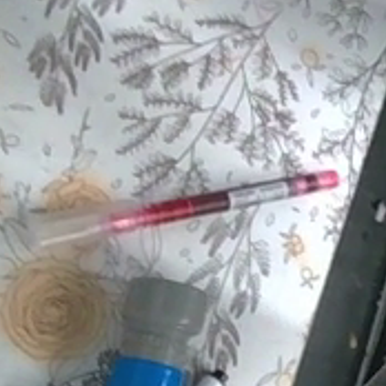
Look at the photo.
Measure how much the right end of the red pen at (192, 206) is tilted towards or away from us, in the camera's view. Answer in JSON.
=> {"direction": "away", "degrees": 23}
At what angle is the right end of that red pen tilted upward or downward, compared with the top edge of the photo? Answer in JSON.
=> {"direction": "up", "degrees": 11}
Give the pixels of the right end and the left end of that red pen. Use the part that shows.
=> (339, 178) and (30, 236)
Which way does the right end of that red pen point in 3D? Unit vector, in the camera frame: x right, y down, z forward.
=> (0.90, -0.17, 0.39)
